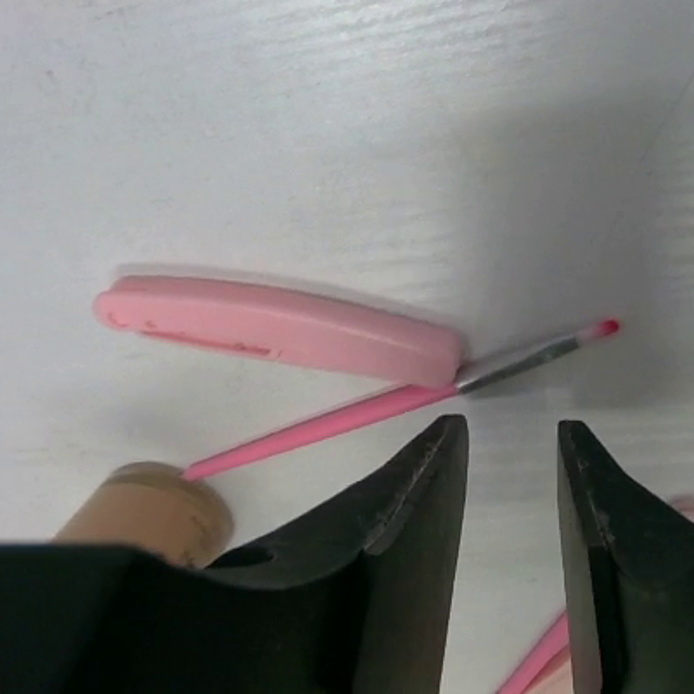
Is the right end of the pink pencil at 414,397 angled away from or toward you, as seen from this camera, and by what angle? 28° toward.
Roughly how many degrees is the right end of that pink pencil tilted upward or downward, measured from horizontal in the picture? 19° up.
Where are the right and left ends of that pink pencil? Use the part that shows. 620,328 and 183,474
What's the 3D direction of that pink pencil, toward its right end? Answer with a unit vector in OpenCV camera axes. [0.82, -0.31, -0.48]
